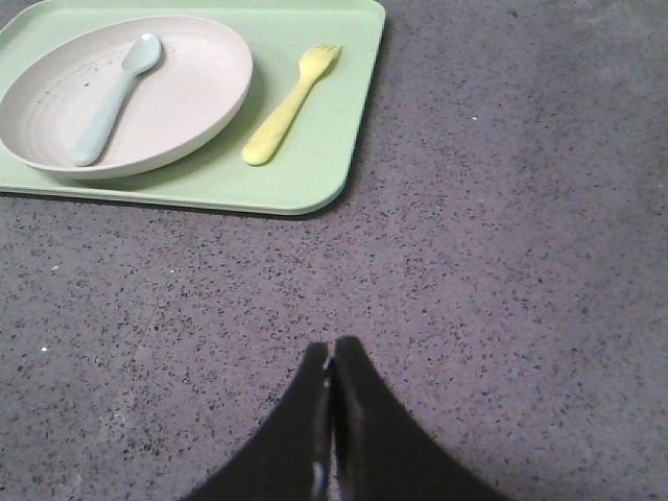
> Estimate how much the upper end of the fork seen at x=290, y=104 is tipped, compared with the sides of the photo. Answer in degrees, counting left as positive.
-32
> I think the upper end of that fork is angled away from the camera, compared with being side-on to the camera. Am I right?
Yes.
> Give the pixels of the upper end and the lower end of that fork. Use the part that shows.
x=331, y=39 and x=251, y=165
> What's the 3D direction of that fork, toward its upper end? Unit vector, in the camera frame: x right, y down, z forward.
x=0.33, y=-0.76, z=0.57
